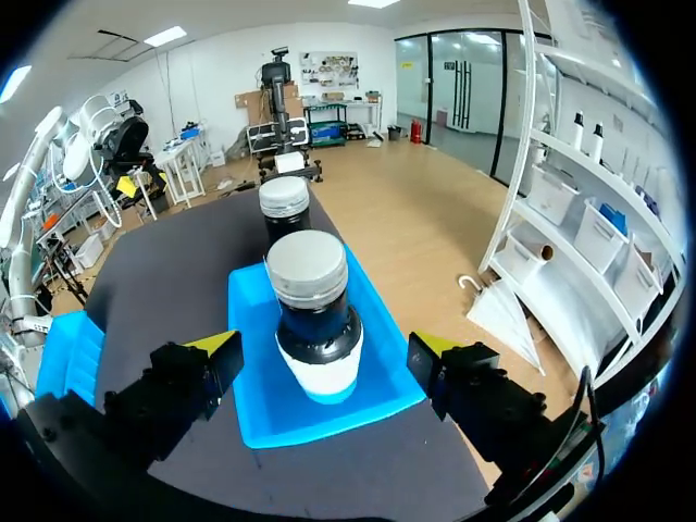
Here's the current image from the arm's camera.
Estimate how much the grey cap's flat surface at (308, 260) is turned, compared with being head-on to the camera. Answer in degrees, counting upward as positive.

44

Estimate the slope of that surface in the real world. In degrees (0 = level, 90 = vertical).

4 deg.

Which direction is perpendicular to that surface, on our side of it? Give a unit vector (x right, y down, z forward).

(0.02, -0.69, -0.73)

